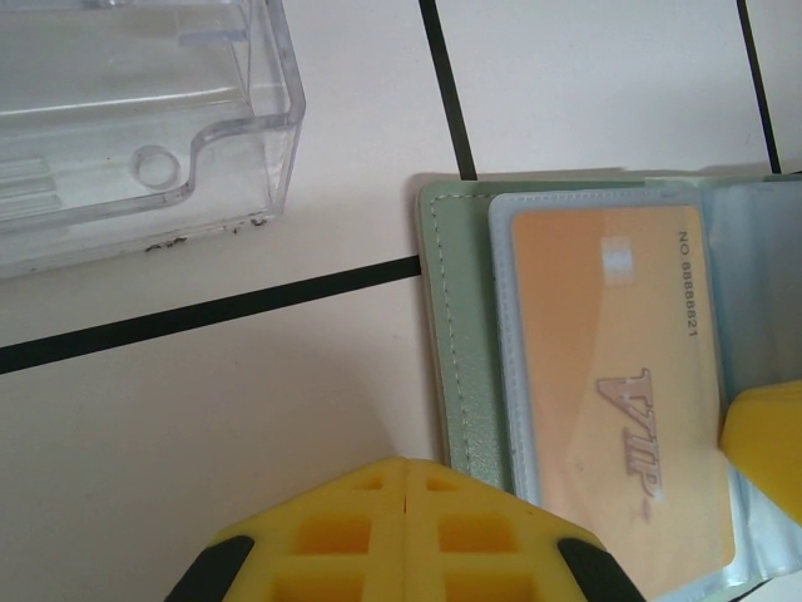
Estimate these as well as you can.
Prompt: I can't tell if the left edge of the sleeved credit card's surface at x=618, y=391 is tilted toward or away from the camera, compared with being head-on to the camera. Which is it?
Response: toward

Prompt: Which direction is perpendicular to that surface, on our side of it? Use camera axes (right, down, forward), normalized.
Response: (0.37, -0.06, -0.93)

